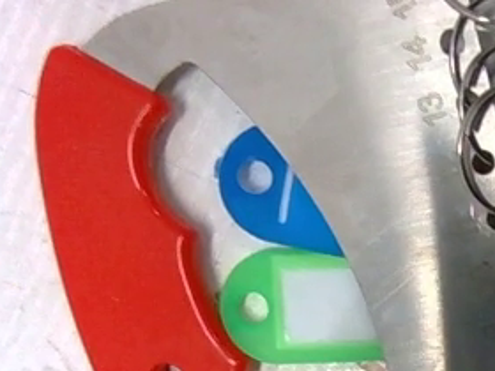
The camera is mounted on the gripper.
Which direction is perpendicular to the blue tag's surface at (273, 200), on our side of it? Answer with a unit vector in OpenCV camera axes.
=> x=-0.24, y=-0.12, z=-0.96
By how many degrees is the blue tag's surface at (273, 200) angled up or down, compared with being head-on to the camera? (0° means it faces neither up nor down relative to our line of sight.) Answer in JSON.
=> {"direction": "up", "degrees": 6}
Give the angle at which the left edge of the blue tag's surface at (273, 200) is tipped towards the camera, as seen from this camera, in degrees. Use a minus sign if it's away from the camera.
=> -13
